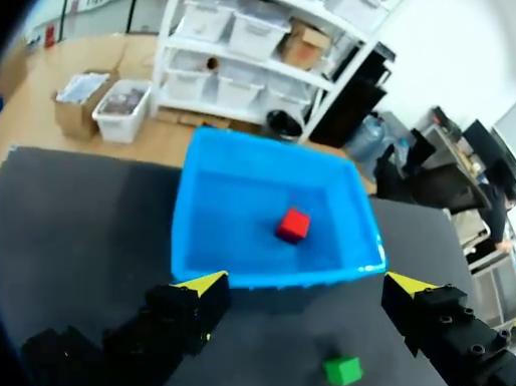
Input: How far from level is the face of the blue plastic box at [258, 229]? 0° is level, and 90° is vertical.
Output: 2 degrees.
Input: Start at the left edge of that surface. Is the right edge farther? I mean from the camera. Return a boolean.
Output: True
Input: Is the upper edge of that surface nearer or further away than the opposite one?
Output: Further away.
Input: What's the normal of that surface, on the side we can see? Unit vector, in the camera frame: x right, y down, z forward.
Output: [0.31, -0.52, -0.79]
